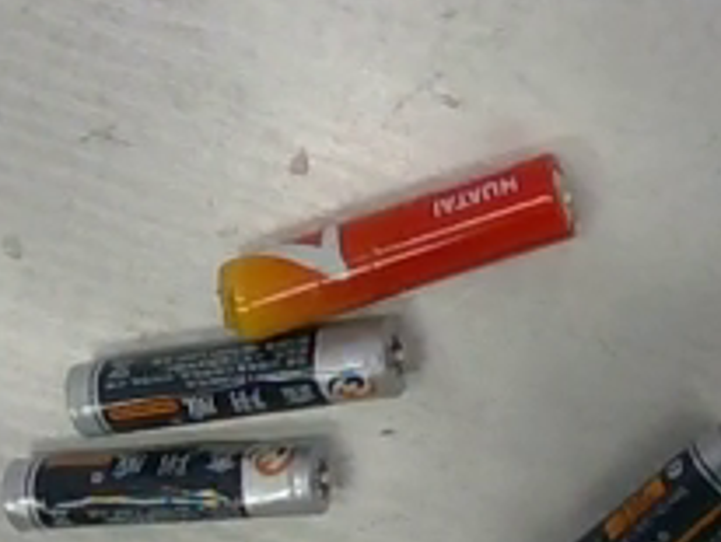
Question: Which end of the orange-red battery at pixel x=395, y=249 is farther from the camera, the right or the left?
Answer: left

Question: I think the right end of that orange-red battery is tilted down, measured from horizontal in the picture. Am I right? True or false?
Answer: false

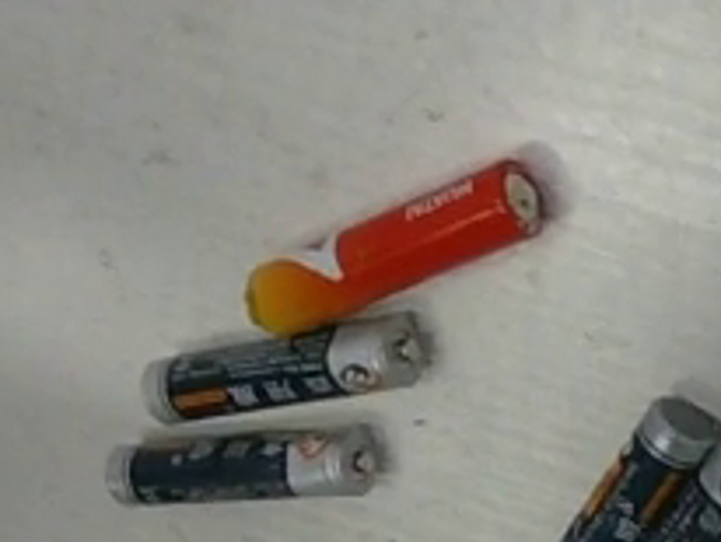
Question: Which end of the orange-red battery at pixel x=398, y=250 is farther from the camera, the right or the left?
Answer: left

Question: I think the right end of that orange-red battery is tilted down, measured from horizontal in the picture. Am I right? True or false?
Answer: false

